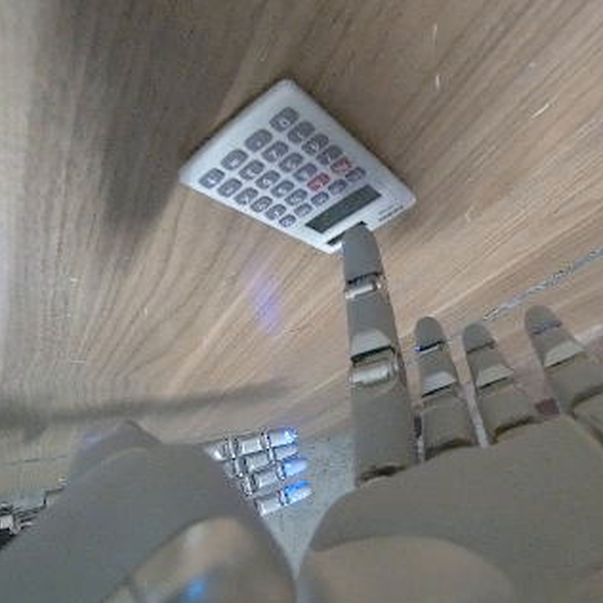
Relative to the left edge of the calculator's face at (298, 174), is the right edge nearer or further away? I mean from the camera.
Further away.
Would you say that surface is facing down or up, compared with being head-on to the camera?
Down.
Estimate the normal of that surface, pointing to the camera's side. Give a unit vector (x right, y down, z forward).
(0.16, 0.90, -0.41)
